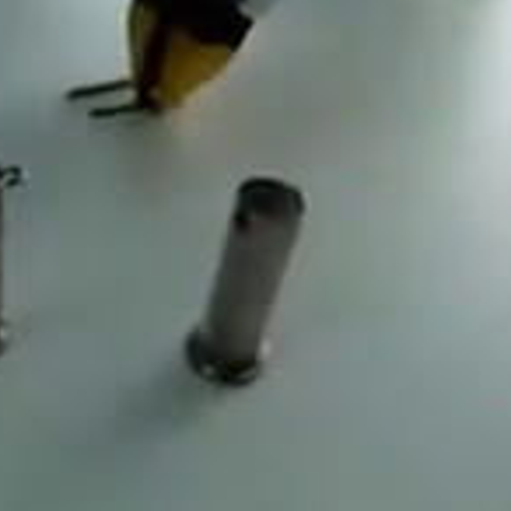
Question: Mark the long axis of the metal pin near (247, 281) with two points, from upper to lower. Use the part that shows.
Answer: (276, 179) and (216, 382)

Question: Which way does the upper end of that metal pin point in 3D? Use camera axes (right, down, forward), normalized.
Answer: [0.22, -0.75, -0.63]

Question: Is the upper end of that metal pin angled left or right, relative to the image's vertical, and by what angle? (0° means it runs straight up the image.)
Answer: right by 16 degrees

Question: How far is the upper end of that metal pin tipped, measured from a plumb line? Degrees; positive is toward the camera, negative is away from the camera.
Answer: 0

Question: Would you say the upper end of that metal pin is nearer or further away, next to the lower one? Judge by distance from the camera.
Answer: nearer

